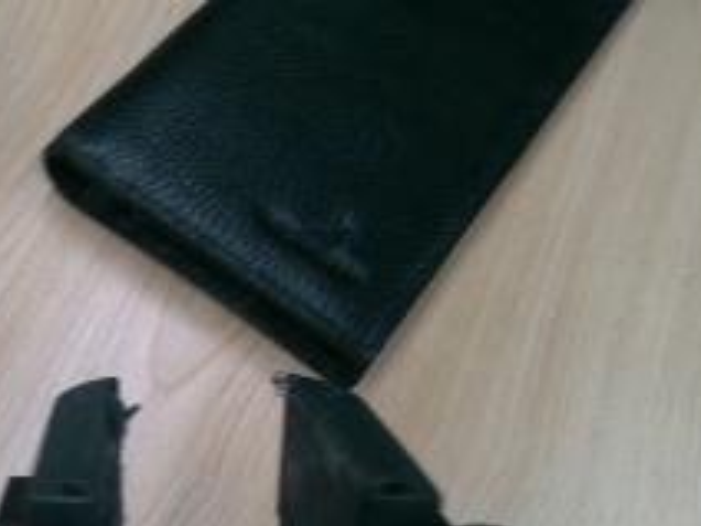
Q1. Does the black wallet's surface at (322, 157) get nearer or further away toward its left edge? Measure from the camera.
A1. Nearer

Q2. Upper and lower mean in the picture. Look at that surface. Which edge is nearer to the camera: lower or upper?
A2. Lower

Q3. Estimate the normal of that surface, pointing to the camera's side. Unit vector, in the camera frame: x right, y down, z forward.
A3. (0.34, -0.54, -0.77)

